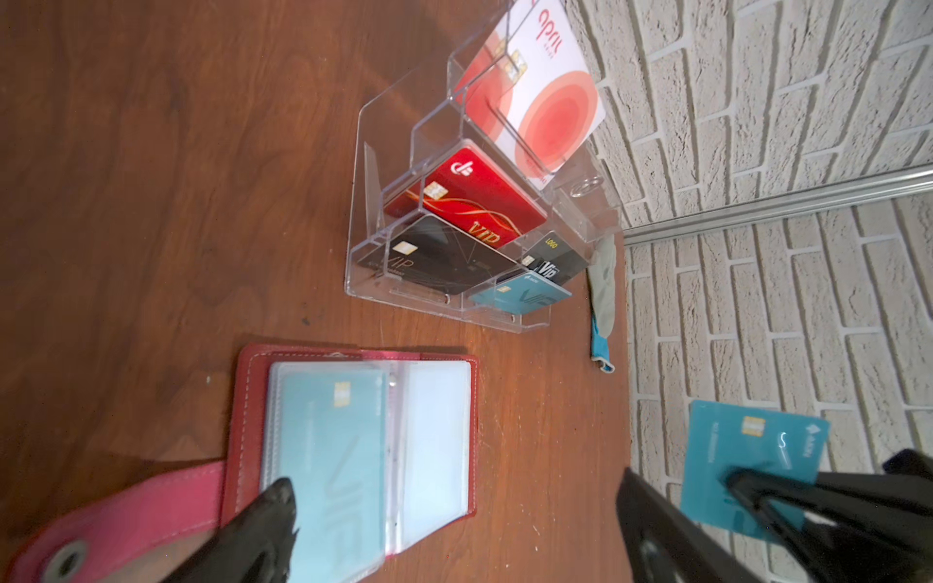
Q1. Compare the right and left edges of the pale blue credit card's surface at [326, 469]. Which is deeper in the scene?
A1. Right.

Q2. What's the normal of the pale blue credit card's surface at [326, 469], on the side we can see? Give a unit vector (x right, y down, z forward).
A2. (0.81, -0.12, -0.58)

